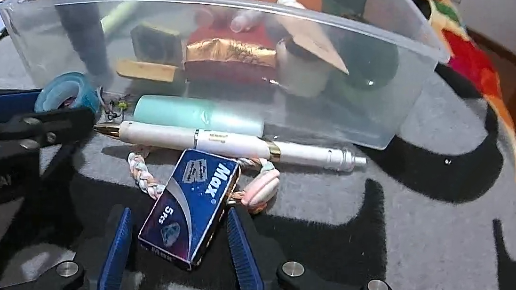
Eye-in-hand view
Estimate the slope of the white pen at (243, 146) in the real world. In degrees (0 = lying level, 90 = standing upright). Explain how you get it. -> Ends: left (118, 130); right (366, 163)
Axis, right to left (right, down, forward): x=-0.98, y=-0.13, z=-0.15
Up: x=0.13, y=-0.63, z=-0.77
Result: 4°
